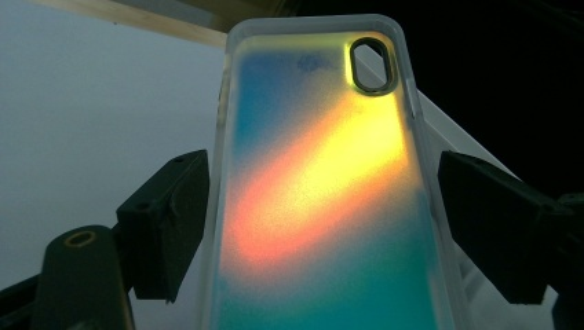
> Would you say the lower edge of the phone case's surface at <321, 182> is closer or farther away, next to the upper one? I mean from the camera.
Closer.
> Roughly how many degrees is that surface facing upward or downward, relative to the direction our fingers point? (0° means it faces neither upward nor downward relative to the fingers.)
42° up.
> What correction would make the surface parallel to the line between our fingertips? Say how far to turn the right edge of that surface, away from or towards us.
Turn it 2° away from us.
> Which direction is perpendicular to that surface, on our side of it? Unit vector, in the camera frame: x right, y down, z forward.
(-0.03, -0.41, -0.91)
